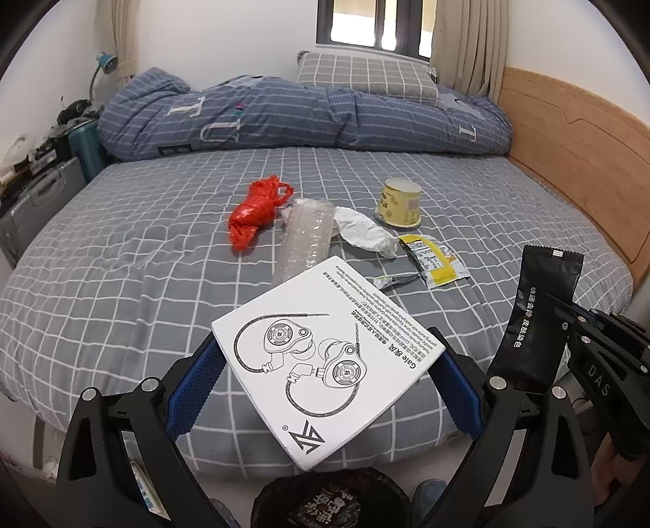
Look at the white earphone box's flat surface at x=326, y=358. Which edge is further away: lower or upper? The upper edge.
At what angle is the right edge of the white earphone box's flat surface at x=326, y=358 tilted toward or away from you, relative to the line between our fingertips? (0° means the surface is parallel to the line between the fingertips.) 2 deg toward me.
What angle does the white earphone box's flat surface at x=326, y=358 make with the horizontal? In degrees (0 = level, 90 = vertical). 6 deg.
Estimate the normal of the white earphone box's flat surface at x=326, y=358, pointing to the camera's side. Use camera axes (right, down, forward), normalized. x=-0.01, y=-0.70, z=-0.71
